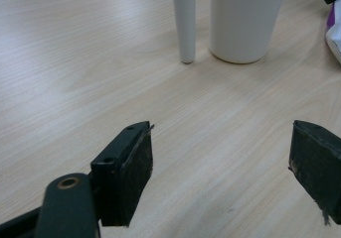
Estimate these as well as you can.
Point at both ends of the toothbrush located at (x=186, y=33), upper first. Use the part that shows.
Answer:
(x=185, y=0) and (x=187, y=63)
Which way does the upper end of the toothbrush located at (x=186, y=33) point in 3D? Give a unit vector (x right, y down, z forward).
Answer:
[-0.10, -0.60, -0.79]
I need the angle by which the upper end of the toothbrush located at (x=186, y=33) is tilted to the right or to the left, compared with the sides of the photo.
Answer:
2 deg left
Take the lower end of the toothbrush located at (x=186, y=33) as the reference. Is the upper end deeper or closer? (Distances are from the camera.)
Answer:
closer
